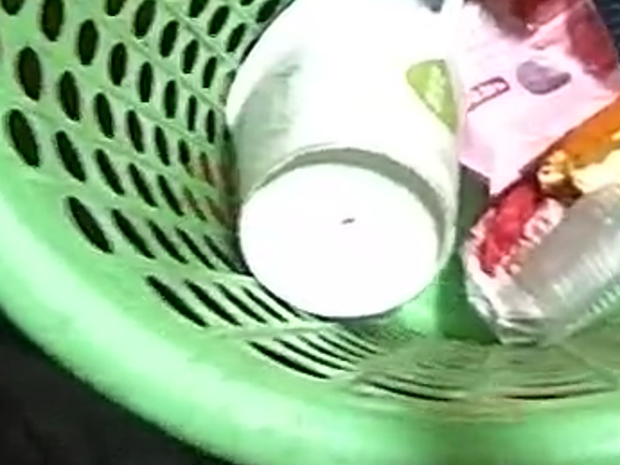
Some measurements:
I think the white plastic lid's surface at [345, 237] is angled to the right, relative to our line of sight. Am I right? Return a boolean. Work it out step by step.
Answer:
Normal (right, down, forward): x=0.10, y=0.40, z=-0.91
Result: True
